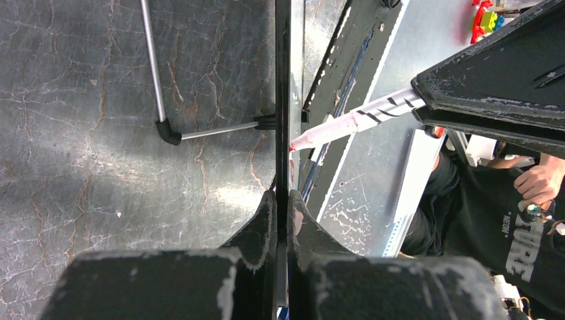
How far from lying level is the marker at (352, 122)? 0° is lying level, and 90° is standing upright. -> 45 degrees
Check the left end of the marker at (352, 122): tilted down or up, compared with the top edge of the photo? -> Down
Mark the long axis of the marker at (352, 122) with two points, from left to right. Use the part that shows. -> (289, 147) and (421, 94)
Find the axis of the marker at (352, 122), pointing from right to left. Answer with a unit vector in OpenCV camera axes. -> [-0.89, 0.35, 0.28]
